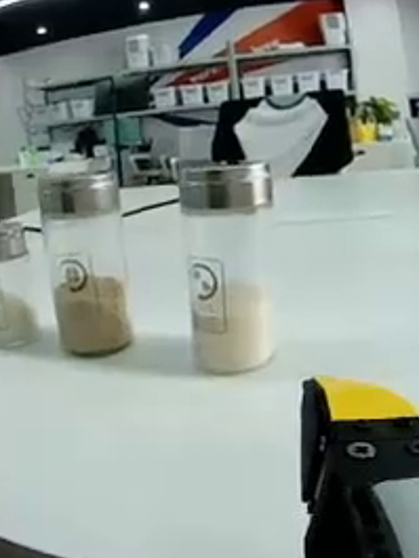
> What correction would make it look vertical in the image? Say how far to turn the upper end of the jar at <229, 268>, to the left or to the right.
Turn it 4° to the right.
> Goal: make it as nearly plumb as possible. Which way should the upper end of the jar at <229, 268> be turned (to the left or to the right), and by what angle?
Turn it 1° to the right.
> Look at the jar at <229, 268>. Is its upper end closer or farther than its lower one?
Closer.
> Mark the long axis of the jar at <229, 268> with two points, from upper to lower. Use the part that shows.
<220, 164> and <234, 372>
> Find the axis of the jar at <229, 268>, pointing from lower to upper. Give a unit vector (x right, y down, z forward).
(-0.08, -0.96, -0.27)
